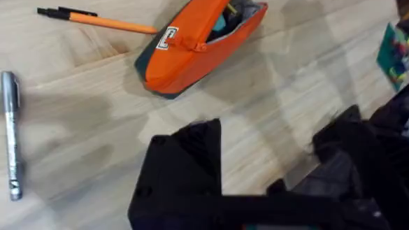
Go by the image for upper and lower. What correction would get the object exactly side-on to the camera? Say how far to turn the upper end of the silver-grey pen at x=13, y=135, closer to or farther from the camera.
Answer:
turn it 3 deg farther from the camera
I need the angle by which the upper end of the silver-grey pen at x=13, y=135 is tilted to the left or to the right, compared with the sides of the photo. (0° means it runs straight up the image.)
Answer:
1 deg left
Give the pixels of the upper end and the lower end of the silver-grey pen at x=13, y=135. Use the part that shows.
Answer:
x=12, y=72 and x=14, y=200
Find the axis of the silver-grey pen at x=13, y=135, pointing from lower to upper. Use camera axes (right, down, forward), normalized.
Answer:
[-0.04, -1.00, -0.01]
